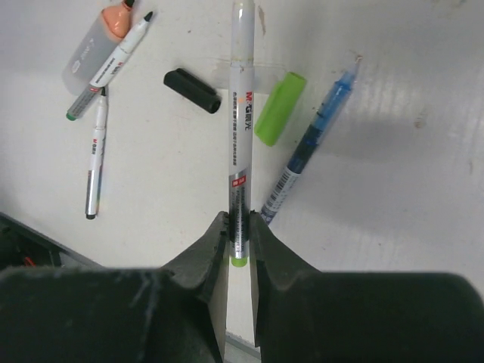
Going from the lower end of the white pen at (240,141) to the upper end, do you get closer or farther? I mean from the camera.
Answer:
Closer.
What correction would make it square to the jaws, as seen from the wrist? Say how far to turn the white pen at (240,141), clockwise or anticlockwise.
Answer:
Turn it anticlockwise by 1 deg.
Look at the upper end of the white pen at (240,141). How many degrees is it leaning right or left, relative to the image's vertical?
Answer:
Right by 1 deg.
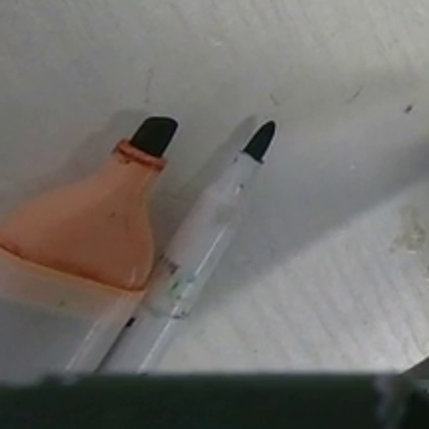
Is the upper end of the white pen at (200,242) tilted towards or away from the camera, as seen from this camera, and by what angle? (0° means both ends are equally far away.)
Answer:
Towards by 8 deg.
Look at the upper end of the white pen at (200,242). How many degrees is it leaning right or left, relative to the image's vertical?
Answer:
Right by 29 deg.
